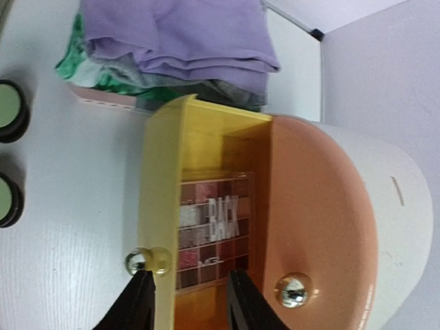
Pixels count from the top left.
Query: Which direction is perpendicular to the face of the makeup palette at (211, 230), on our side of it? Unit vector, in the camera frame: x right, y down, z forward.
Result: [0.54, -0.03, -0.84]
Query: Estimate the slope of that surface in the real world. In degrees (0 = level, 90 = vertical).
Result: 1 degree
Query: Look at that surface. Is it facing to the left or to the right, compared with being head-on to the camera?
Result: Right
